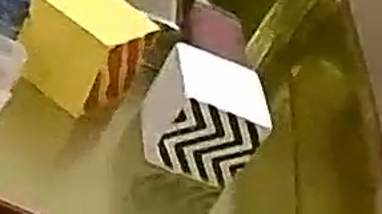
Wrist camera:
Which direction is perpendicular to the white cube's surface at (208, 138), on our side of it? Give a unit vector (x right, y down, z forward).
[0.01, 0.64, -0.77]
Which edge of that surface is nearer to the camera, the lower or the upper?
The upper edge
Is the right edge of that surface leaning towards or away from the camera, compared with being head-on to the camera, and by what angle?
2 degrees away from the camera
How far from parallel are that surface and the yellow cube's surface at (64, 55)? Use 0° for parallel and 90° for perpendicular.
33 degrees
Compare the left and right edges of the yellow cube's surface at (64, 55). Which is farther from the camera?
The left edge
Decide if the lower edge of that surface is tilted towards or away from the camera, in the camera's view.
Away from the camera
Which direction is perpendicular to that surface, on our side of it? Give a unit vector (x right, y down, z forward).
[-0.49, 0.39, -0.77]
